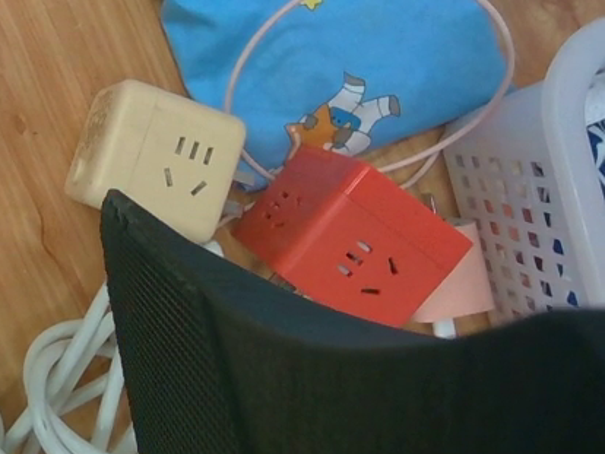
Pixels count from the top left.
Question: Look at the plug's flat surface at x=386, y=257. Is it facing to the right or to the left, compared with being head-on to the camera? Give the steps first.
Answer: Normal (right, down, forward): (0.40, 0.23, -0.89)
Result: Right

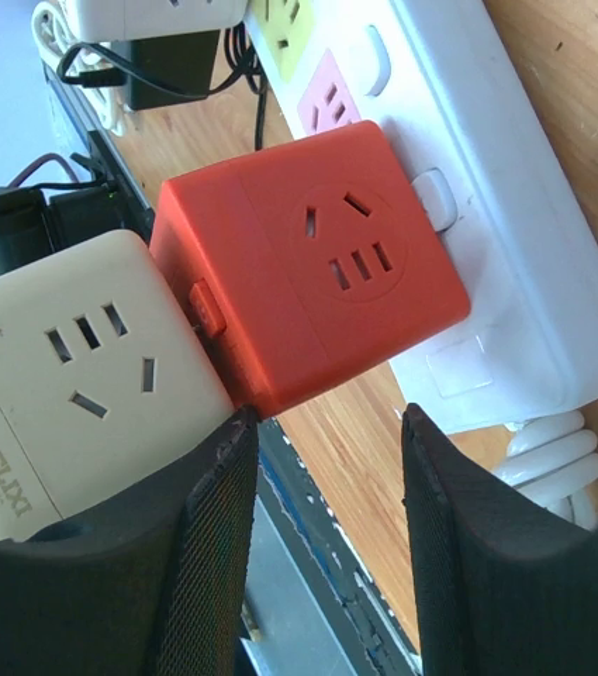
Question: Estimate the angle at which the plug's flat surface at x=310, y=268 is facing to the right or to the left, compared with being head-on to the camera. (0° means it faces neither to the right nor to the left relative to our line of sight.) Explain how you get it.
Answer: Normal (right, down, forward): (0.23, -0.25, -0.94)
Result: 15° right

